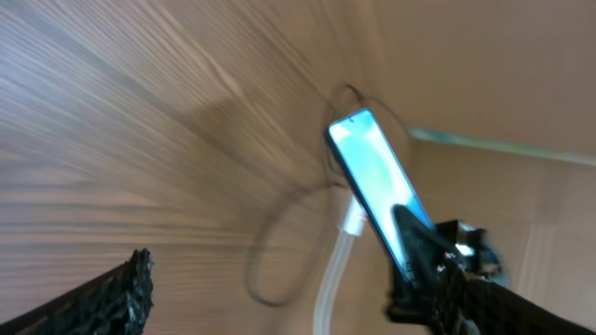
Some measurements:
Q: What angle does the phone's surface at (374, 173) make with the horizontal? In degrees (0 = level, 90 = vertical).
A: 35°
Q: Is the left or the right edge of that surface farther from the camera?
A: the right edge
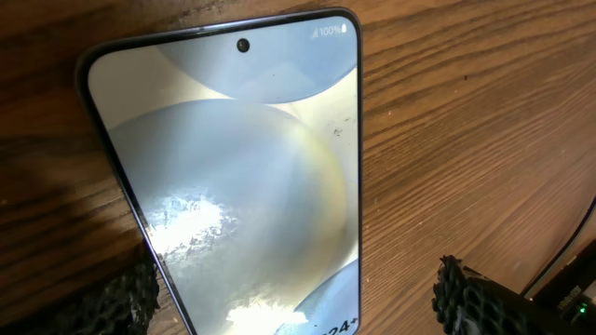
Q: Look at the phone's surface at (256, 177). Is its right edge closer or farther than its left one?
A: farther
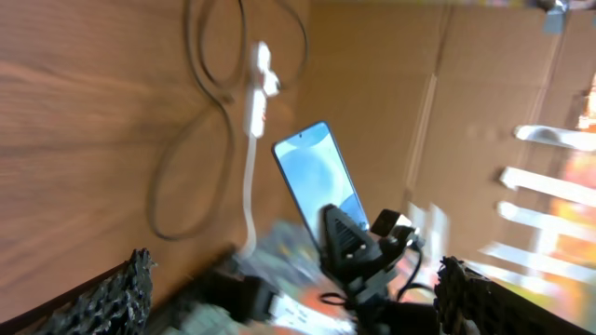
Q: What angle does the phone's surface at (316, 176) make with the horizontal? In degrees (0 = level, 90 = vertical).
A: 57°
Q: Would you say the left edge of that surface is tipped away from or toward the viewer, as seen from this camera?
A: toward the viewer
